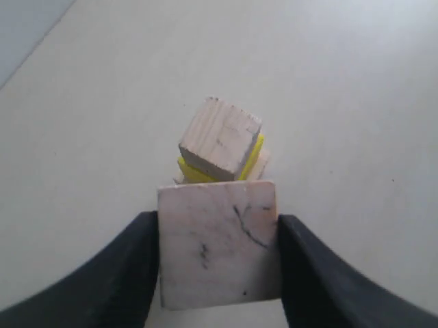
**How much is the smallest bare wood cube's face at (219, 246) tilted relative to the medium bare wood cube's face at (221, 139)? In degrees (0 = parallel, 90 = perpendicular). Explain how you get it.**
Normal (right, down, forward): x=0.12, y=-0.07, z=-0.99
Other normal: x=0.00, y=-0.24, z=-0.97
Result: 12 deg

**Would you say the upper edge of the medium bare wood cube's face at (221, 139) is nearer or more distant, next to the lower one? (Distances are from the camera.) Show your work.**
Normal (right, down, forward): x=0.00, y=-0.24, z=-0.97
Result: More distant

